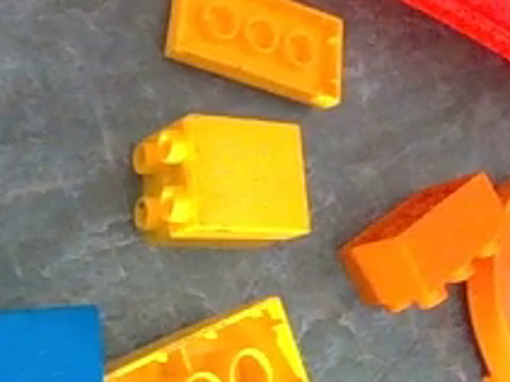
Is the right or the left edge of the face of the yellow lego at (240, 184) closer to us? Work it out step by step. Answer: Normal (right, down, forward): (0.53, -0.18, -0.83)
Result: The left edge
